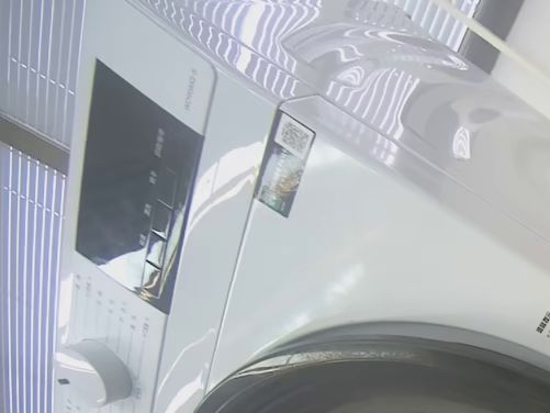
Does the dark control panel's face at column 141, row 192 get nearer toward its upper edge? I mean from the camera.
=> yes
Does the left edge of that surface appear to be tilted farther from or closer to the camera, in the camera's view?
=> farther
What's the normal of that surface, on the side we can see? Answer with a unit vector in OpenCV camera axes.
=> (-0.64, 0.19, -0.75)
